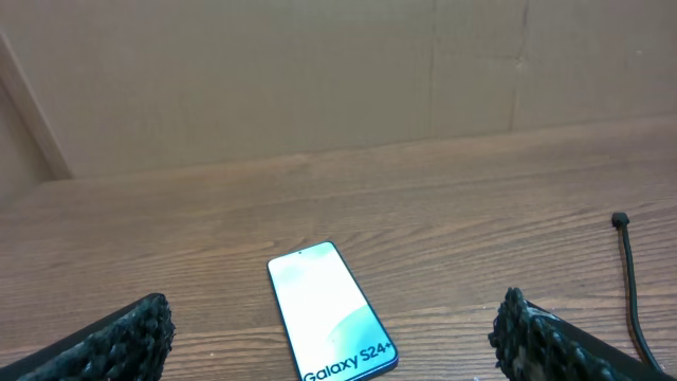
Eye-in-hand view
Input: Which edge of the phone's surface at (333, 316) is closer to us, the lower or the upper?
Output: Lower.
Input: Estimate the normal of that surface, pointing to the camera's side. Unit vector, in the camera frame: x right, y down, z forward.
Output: (-0.11, -0.86, -0.50)
